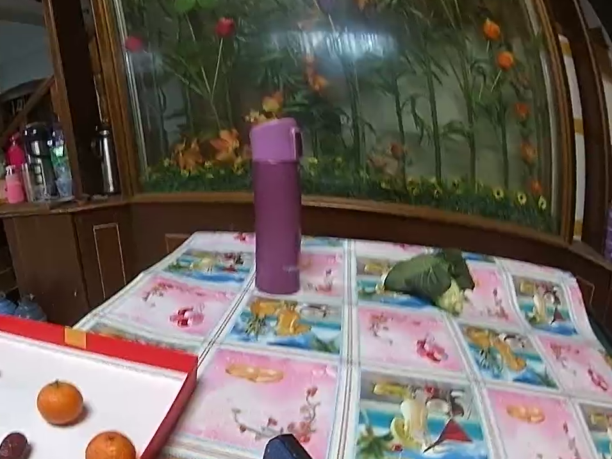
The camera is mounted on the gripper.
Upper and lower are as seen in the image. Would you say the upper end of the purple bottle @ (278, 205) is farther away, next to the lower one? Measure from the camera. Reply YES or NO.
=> NO
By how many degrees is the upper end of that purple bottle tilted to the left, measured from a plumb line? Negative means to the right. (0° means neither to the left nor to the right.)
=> 0
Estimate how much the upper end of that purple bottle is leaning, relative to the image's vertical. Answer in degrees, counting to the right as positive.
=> -1
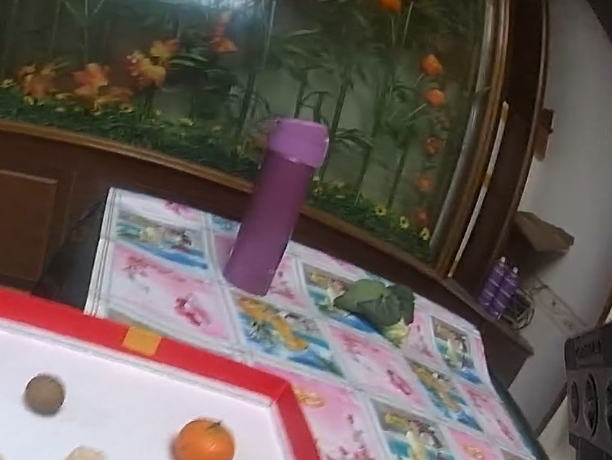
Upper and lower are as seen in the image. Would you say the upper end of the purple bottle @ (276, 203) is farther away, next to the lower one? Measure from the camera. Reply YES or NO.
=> NO
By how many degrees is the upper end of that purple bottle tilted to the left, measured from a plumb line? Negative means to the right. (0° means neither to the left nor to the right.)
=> 3
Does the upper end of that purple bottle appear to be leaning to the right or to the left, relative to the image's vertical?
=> right
